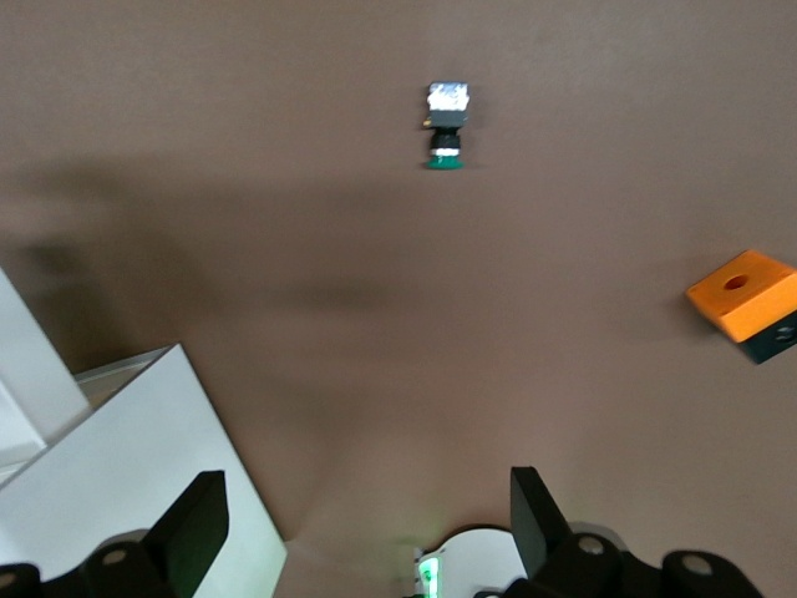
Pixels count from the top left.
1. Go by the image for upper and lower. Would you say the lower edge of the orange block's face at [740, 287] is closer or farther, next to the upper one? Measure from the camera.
Closer
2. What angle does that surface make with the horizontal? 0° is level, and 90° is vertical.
90°
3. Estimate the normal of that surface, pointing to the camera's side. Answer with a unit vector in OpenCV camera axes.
x=-0.68, y=-0.71, z=-0.18
